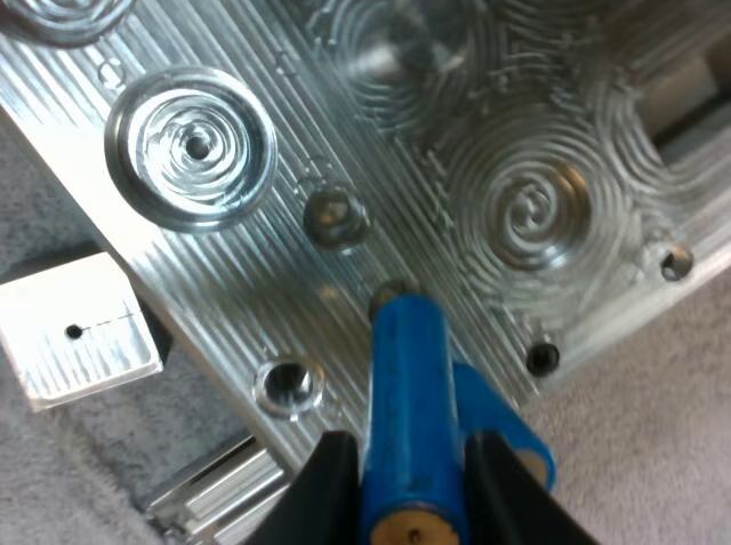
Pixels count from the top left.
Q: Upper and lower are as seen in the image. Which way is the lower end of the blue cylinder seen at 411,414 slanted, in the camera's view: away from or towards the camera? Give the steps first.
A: Ends: lower 412,543; upper 410,295
Axis, upper to lower (right, down, forward): (-0.06, 0.35, -0.93)
Result: Towards.
